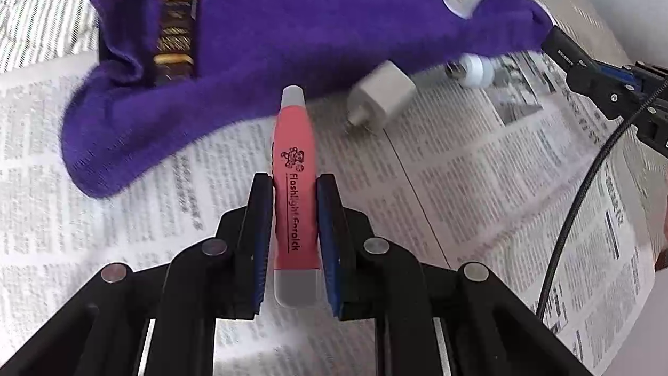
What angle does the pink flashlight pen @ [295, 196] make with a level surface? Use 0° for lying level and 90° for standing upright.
1 degree
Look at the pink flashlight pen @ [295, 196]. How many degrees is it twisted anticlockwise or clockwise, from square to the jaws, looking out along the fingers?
3 degrees anticlockwise
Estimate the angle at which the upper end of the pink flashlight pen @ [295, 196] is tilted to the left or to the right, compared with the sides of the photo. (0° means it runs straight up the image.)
2 degrees to the left
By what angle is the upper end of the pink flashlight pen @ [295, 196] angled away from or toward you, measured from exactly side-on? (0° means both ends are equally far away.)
13 degrees away from me
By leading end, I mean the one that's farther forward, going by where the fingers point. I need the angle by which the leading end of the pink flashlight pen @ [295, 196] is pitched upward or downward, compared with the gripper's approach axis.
46 degrees upward
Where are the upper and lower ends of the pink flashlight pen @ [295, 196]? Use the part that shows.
[290, 85] and [299, 306]
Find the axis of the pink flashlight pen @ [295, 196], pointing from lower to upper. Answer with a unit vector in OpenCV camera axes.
[-0.08, -0.97, 0.22]
